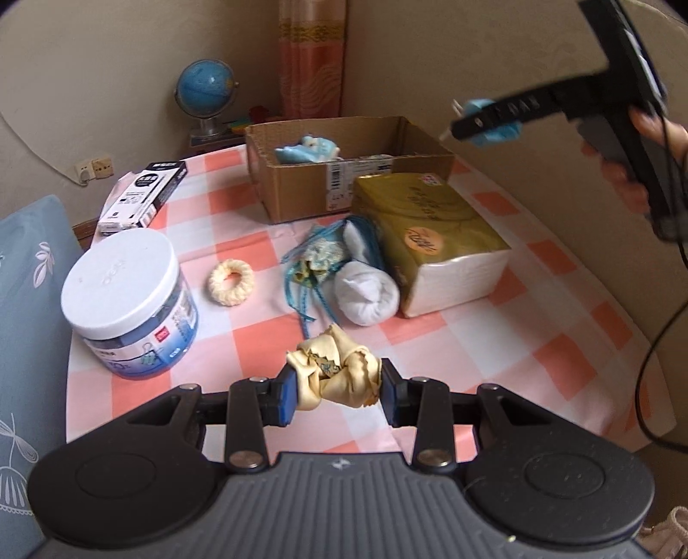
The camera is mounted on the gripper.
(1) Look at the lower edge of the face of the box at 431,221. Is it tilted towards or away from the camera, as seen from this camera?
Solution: towards
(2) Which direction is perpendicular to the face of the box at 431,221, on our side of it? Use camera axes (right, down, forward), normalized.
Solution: [0.05, -0.68, -0.73]
